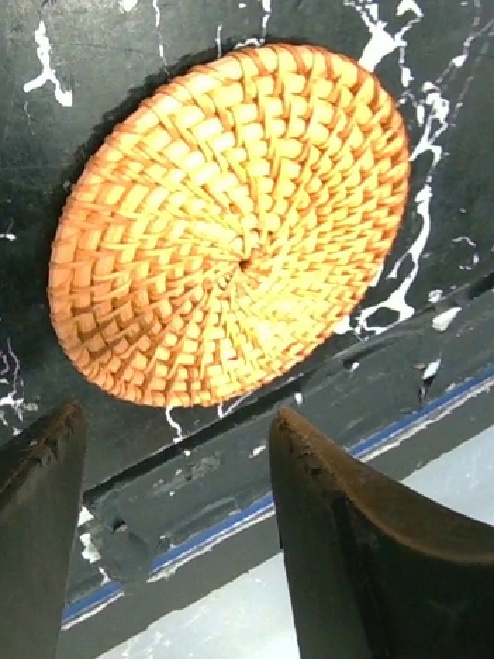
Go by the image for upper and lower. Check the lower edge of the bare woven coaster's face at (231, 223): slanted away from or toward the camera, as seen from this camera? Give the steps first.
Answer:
Normal (right, down, forward): (0.51, 0.60, -0.62)
Result: Away
